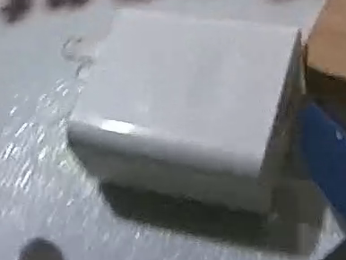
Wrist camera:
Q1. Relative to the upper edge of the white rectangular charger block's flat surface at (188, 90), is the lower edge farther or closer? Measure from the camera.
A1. closer

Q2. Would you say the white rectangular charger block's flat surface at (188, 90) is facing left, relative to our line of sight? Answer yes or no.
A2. yes

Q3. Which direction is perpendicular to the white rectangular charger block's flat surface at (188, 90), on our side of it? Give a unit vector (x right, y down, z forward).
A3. x=-0.21, y=-0.47, z=-0.86

